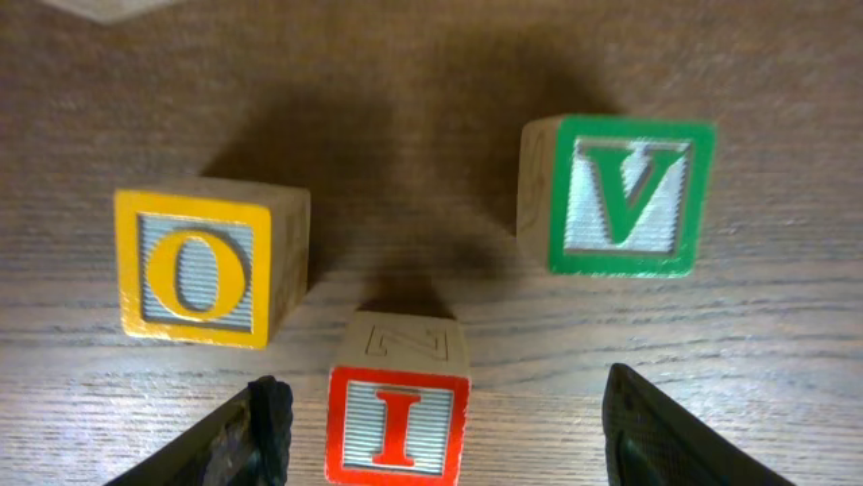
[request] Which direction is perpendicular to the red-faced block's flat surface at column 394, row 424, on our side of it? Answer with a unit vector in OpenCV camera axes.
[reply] [0.00, 0.21, -0.98]
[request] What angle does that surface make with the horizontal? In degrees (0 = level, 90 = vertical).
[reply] 1 degree
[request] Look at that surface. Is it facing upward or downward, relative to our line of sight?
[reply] down
